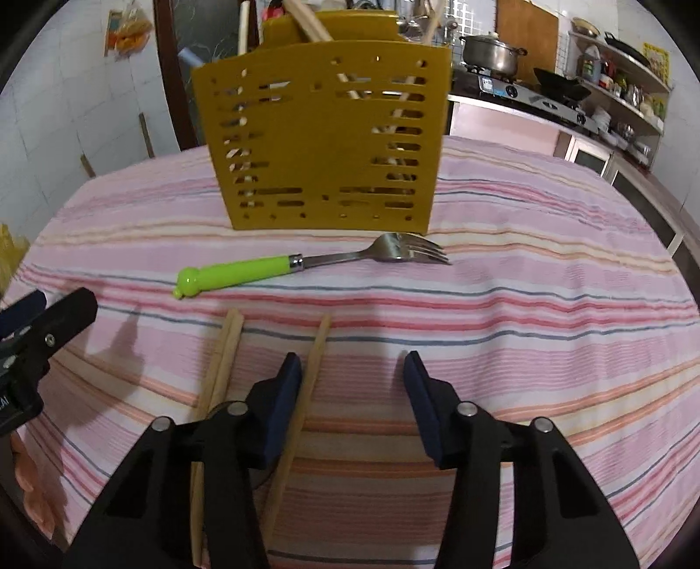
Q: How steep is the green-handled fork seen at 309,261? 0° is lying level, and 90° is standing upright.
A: 3°
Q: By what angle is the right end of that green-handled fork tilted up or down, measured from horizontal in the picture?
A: up by 9°
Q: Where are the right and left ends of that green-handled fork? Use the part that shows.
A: 448,241 and 171,286
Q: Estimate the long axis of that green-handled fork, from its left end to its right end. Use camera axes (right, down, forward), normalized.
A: [0.97, -0.16, 0.17]
